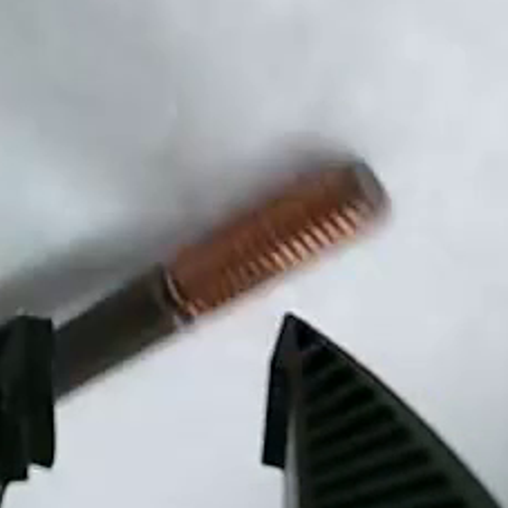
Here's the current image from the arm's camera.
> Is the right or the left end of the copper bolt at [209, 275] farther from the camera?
left
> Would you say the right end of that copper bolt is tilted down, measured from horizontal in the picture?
nope
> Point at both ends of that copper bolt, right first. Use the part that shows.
[376, 177] and [45, 370]
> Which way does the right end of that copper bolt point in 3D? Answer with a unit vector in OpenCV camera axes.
(0.78, -0.46, -0.43)
